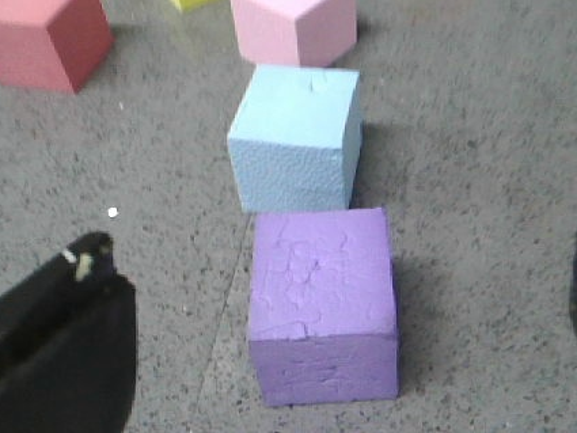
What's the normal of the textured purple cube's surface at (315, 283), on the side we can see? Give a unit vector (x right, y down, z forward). [-0.09, -0.61, -0.79]
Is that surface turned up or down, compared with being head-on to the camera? Up.
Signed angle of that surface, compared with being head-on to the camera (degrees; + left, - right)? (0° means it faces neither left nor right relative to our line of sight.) 4
